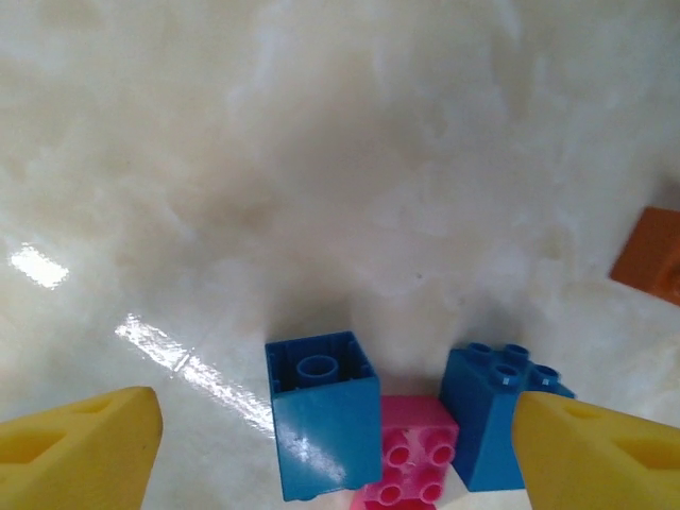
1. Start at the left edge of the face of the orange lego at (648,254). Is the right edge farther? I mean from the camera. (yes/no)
no
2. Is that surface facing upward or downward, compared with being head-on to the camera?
up
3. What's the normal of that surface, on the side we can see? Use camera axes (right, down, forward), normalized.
[-0.91, -0.31, -0.28]
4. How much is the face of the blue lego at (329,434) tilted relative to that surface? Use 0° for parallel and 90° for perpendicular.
88°
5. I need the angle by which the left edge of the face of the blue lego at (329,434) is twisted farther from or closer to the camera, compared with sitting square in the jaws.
closer by 14°
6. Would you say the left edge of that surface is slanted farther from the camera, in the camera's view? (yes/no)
no
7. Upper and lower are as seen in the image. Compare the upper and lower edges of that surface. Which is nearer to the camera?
upper
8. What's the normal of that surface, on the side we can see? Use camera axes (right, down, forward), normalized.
[0.25, 0.24, -0.94]
